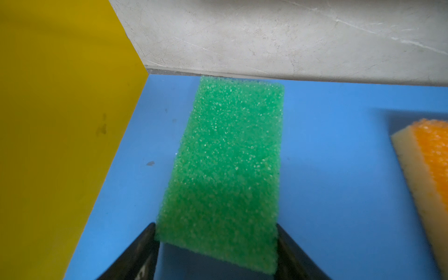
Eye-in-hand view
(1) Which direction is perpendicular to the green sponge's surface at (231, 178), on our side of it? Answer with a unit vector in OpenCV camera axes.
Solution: [-0.01, -0.45, -0.89]
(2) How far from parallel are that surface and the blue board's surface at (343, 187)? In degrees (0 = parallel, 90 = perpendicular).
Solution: 2 degrees.
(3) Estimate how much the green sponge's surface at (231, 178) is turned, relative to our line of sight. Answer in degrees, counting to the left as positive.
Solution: -2
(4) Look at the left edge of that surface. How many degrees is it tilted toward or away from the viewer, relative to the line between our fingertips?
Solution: Away from the viewer by 4 degrees.
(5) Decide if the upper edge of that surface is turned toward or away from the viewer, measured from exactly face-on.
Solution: Away from the viewer.
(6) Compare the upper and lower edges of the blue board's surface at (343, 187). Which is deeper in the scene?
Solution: The upper edge.
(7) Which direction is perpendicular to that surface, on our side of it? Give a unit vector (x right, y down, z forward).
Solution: [-0.04, -0.44, -0.90]
